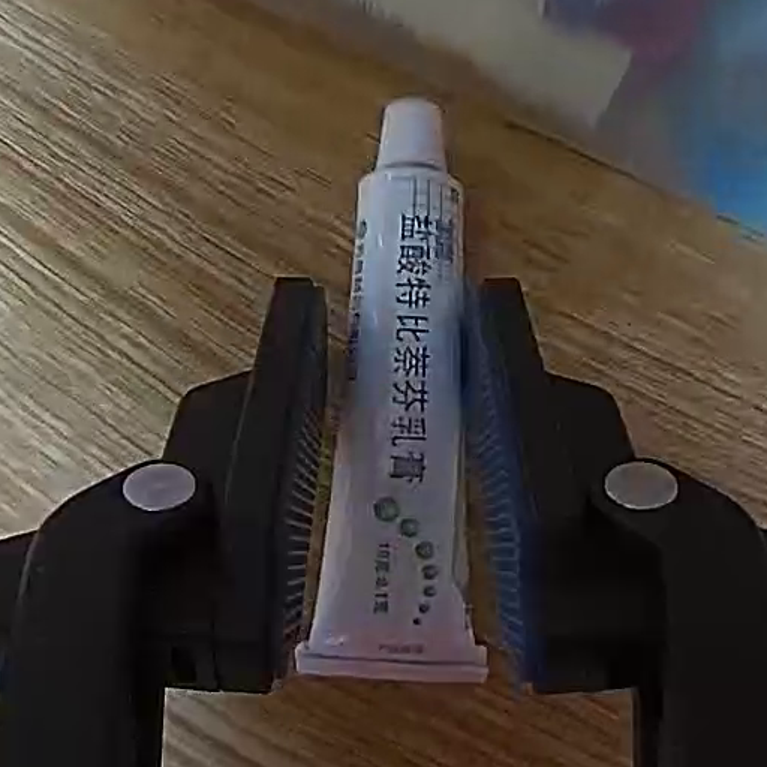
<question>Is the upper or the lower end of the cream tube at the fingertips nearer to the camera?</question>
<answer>the lower end</answer>
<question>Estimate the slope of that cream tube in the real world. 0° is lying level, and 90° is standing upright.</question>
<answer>9 deg</answer>
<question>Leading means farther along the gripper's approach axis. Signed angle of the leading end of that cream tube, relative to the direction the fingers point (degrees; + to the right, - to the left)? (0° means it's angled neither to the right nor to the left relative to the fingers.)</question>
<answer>3</answer>
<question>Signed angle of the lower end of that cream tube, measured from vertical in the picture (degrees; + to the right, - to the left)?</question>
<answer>-2</answer>
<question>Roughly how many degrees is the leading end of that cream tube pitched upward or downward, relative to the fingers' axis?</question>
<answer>upward by 32 deg</answer>
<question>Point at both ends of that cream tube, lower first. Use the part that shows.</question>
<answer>(390, 681) and (410, 100)</answer>
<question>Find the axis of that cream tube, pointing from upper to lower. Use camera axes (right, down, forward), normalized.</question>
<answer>x=-0.04, y=0.91, z=-0.42</answer>
